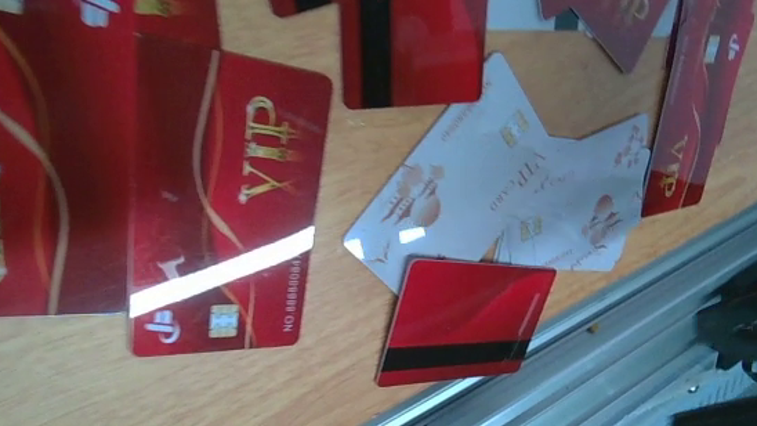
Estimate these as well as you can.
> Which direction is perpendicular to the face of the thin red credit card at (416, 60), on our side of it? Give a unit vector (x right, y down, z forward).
x=0.52, y=0.23, z=-0.82
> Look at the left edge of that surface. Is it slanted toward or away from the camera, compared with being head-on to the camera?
Toward the camera
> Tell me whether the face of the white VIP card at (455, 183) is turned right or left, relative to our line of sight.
Right
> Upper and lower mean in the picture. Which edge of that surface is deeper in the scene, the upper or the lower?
The lower edge
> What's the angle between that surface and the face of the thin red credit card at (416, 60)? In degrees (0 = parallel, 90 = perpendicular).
1 degree
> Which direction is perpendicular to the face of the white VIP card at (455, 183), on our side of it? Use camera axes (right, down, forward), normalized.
x=0.51, y=0.22, z=-0.83
